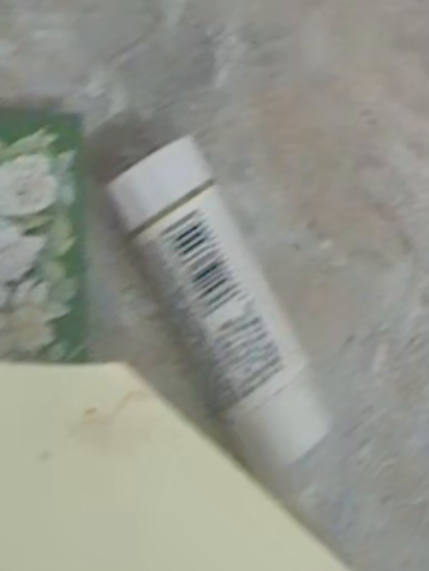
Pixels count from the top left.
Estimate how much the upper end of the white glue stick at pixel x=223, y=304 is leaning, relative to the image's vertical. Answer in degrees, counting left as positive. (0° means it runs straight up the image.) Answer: 25
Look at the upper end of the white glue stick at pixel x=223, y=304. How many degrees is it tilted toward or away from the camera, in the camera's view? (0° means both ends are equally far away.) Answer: toward by 1 degree
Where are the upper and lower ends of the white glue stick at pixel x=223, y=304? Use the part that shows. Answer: x=152, y=154 and x=297, y=460
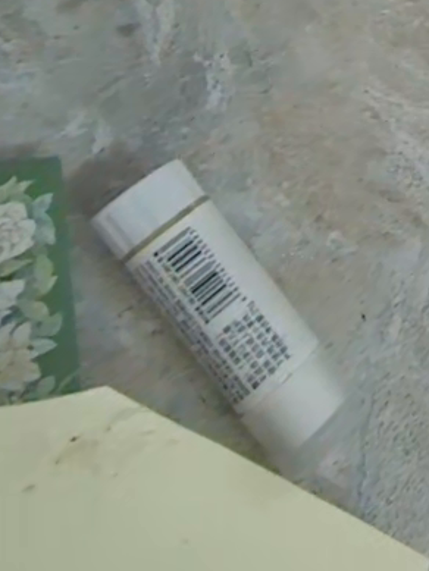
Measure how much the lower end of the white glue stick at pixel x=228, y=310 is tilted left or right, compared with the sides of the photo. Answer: right by 35 degrees
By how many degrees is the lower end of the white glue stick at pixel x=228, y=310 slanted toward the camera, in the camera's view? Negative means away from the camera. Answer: 0
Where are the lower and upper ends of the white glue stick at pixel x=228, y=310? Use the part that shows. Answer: x=319, y=440 and x=139, y=181
